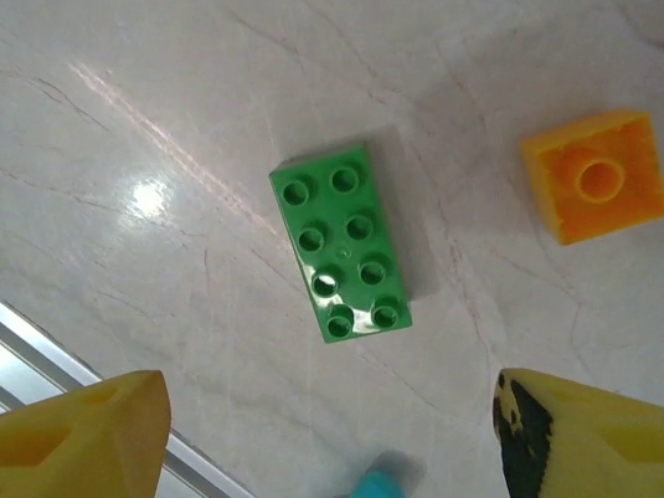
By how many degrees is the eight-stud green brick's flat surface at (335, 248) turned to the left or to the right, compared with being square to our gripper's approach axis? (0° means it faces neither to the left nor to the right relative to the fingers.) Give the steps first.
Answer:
Normal (right, down, forward): [-0.03, 0.30, -0.95]
Fingers: [-0.01, -0.51, 0.86]
Result: 2° to the left
